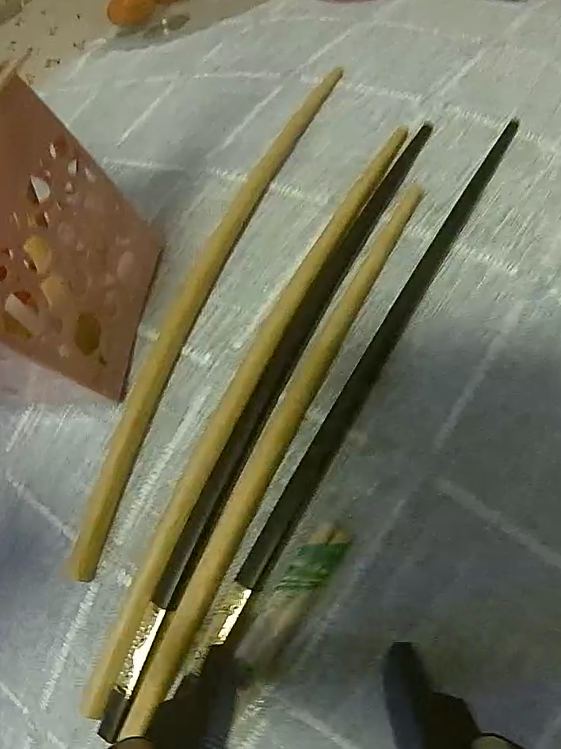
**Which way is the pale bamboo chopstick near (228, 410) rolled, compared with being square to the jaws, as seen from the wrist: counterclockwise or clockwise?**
clockwise

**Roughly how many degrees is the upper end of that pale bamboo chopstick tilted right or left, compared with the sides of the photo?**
28 degrees right

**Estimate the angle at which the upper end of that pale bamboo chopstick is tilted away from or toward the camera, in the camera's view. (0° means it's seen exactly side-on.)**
13 degrees away

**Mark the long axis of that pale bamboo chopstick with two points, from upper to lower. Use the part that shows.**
(404, 127) and (90, 717)

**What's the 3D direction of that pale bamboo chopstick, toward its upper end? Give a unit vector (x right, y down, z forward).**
[0.45, -0.86, 0.24]

